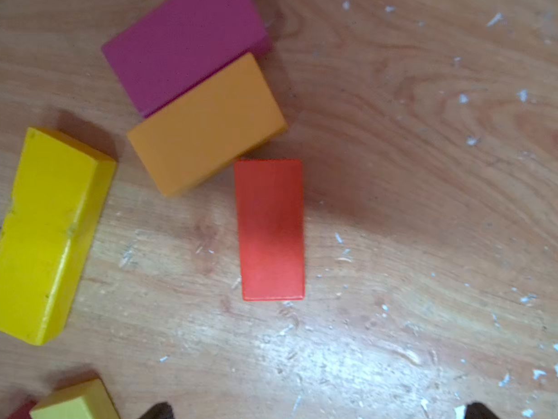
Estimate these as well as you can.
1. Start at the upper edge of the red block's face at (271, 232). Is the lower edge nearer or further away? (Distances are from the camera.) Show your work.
Normal (right, down, forward): (-0.09, 0.10, -0.99)
Result: Further away
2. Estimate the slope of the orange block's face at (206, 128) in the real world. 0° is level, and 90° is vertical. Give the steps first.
Normal (right, down, forward): (-0.11, 0.09, -0.99)
Up: (-0.11, 0.09, -0.99)
Result: 0°
